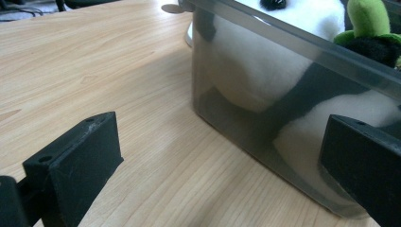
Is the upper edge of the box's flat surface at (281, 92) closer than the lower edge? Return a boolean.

True

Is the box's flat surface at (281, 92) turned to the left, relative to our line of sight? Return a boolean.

True

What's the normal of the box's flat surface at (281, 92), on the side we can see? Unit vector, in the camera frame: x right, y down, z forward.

(-0.64, 0.51, -0.57)

